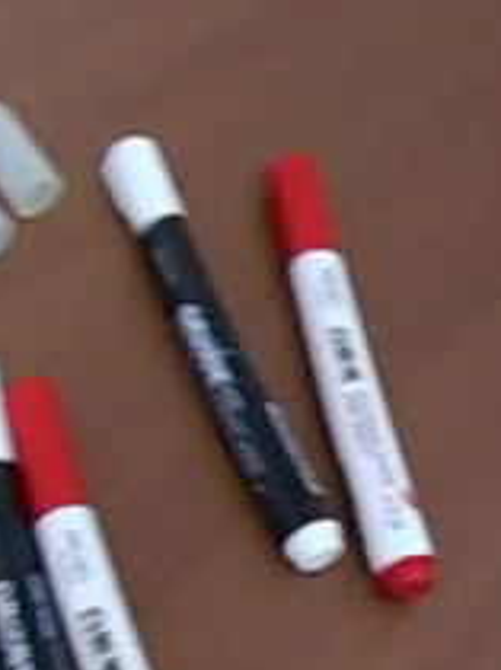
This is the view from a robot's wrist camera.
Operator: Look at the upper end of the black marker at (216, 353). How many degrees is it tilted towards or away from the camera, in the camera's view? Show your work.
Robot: Ends: upper (122, 138); lower (325, 566)
Axis, lower to upper (right, down, forward): (-0.42, -0.78, 0.46)
Result: 28° away from the camera
